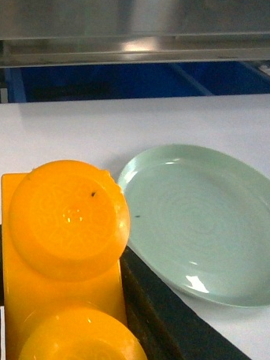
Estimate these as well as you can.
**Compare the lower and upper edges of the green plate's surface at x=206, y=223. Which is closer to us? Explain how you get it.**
Normal (right, down, forward): (0.32, -0.62, -0.72)
Result: The lower edge

